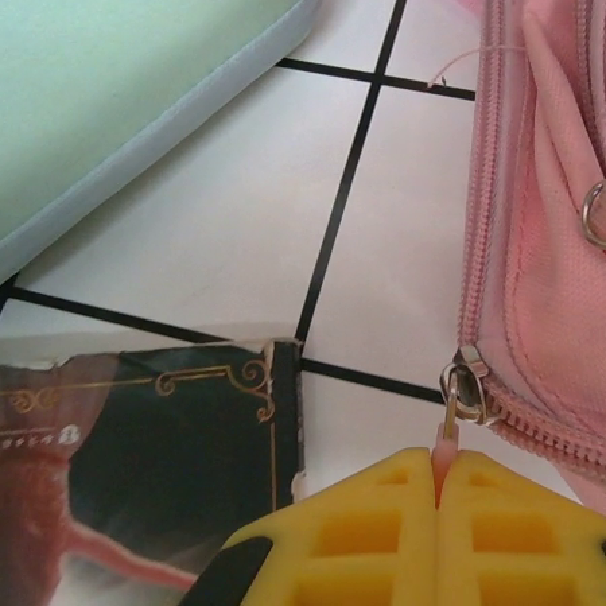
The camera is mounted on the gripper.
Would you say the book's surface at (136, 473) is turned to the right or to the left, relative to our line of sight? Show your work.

Normal (right, down, forward): [-0.19, -0.21, -0.96]
Result: to the left

